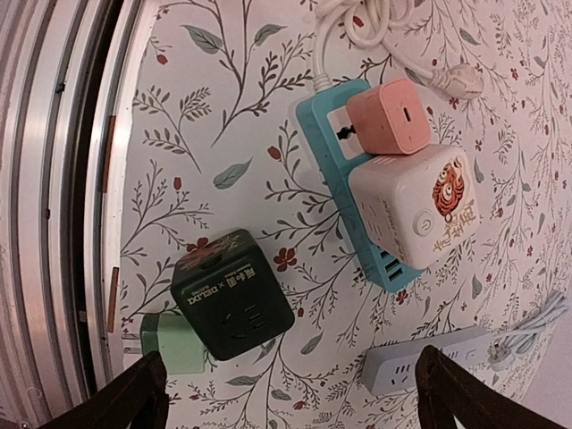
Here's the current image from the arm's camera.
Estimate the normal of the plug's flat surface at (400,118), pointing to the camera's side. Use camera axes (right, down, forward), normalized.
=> x=0.24, y=0.17, z=-0.96
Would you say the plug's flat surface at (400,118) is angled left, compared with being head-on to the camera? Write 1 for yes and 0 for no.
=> 0
